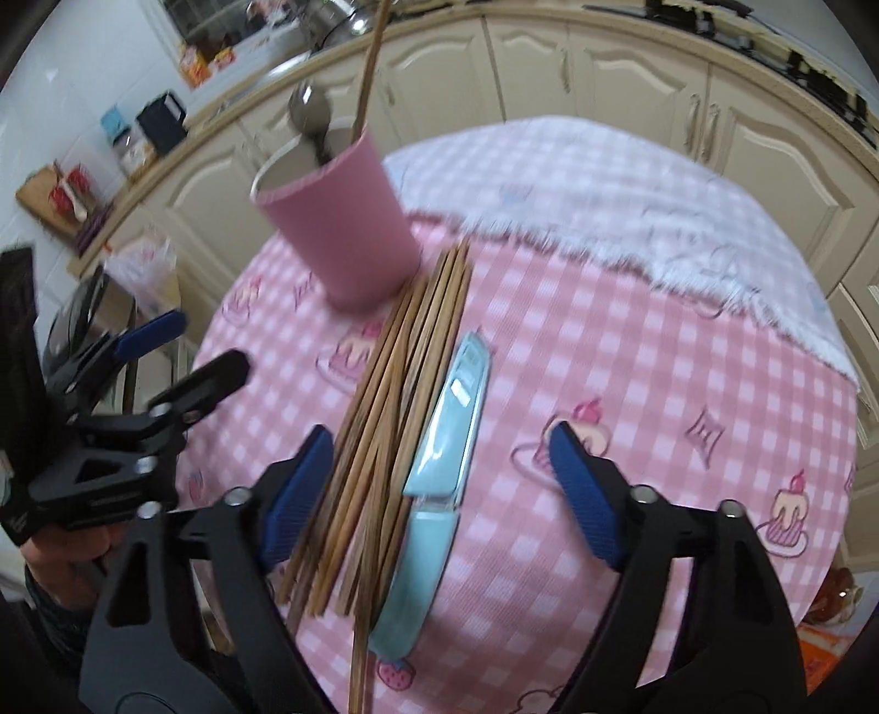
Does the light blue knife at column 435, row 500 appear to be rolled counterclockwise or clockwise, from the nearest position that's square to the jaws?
CW
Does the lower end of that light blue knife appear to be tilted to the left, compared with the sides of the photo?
yep
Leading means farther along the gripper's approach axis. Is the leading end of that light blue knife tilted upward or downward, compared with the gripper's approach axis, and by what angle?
47 degrees up
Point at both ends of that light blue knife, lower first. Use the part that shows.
column 391, row 662 and column 475, row 332
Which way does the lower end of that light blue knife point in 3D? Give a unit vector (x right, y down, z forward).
(-0.24, 0.88, -0.42)
